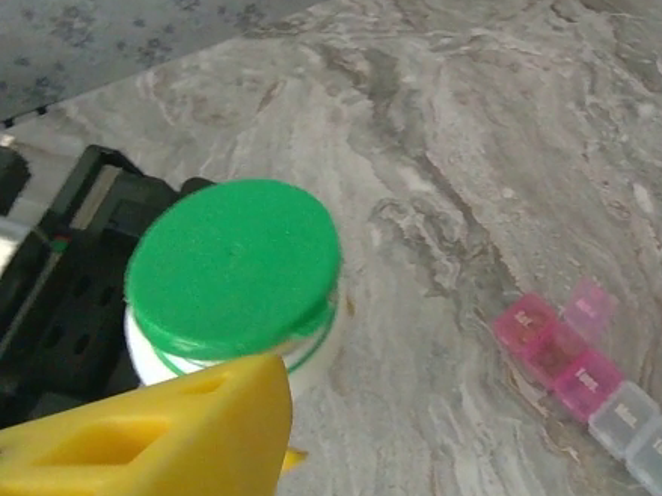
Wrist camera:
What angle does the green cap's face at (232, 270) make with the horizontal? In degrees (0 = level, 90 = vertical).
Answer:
6 deg
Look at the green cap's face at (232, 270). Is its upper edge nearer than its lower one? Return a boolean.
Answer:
false
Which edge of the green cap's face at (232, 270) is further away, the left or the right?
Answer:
left
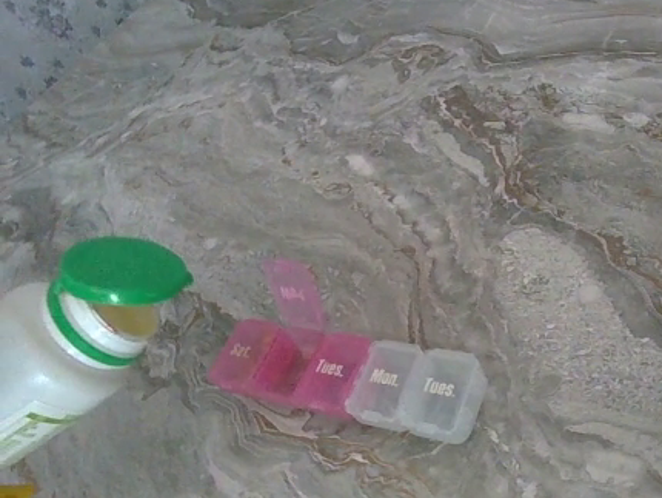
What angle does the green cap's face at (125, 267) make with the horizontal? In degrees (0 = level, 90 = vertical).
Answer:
40 deg
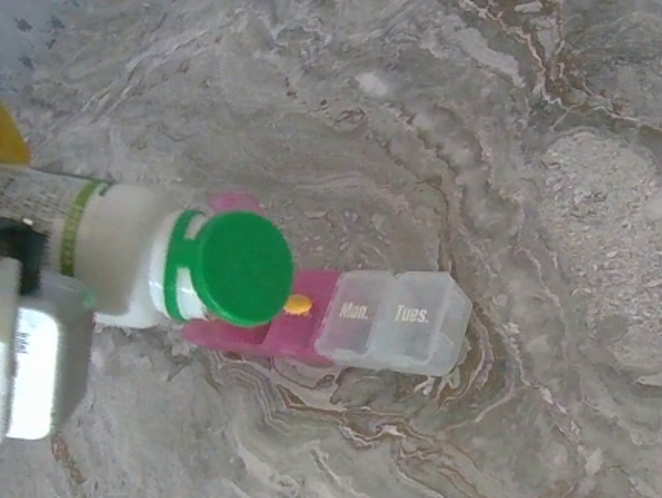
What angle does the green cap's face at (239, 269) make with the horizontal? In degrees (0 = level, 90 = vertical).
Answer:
79 deg
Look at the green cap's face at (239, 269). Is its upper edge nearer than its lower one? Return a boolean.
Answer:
false
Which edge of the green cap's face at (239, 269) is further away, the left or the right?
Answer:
right
